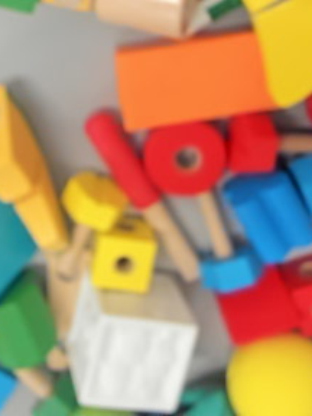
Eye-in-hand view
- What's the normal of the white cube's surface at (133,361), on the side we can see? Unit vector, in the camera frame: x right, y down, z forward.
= x=0.25, y=0.46, z=-0.85
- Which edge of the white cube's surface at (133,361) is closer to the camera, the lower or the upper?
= The upper edge.
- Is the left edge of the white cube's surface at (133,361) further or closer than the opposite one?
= Closer.
